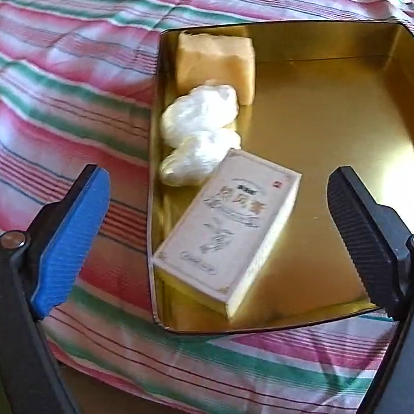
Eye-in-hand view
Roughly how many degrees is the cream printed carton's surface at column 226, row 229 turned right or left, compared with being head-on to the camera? 0°
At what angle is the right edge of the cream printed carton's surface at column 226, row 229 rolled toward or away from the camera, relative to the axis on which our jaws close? Toward the camera by 2°
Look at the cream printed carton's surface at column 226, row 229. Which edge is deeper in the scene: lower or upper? The upper edge
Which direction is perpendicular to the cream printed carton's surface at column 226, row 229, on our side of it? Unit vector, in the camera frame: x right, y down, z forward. [-0.05, -0.44, -0.89]
